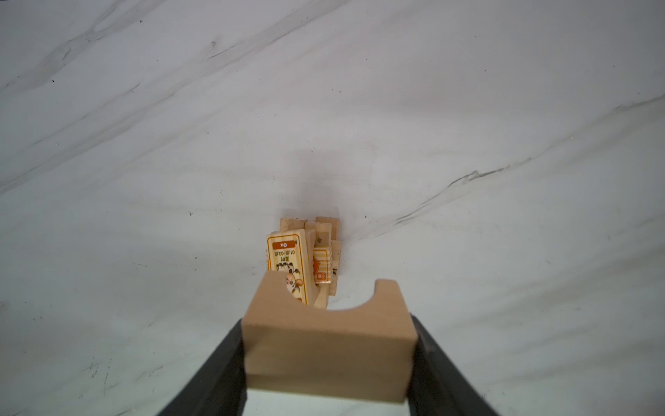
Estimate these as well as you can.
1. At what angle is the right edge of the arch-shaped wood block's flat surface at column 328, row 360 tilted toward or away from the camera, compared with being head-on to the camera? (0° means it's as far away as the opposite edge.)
1 degree toward the camera.
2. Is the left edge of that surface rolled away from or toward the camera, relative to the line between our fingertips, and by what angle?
2 degrees away from the camera.
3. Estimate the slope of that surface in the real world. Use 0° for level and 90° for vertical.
18 degrees.
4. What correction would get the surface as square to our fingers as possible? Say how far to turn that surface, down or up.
Turn it 12 degrees down.
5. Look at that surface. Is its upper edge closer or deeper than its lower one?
Closer.
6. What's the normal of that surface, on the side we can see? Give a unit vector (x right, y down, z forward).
x=0.01, y=0.30, z=-0.95
